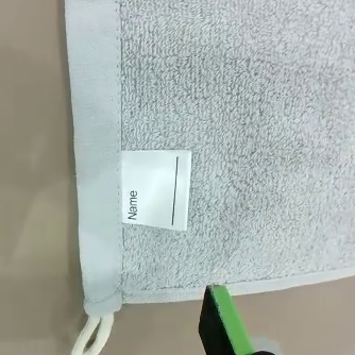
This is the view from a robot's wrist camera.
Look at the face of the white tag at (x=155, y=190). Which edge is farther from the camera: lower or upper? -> Lower
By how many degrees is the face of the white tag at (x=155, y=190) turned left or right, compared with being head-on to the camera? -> Right by 13°
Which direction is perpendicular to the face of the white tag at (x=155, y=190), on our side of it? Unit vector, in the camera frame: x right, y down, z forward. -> [0.25, 0.37, -0.89]
